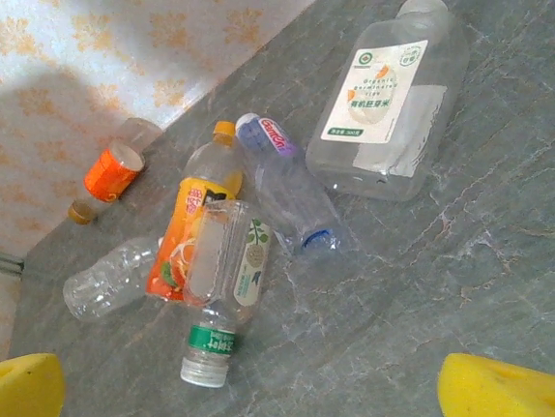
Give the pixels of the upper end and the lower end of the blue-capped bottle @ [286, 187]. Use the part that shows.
[248, 112] and [323, 260]
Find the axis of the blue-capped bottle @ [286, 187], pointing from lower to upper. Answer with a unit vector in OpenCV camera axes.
[-0.33, -0.72, 0.61]
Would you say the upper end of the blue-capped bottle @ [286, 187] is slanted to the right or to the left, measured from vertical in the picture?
left
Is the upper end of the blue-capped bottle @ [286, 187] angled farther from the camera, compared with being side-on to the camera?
yes
